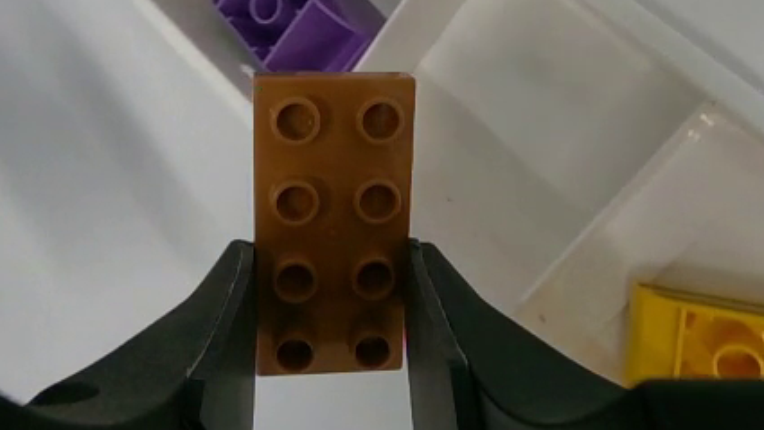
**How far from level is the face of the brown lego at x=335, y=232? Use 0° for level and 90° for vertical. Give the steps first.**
Normal (right, down, forward): x=0.16, y=0.29, z=-0.94
Up: x=-0.48, y=0.12, z=-0.87
Result: 39 degrees

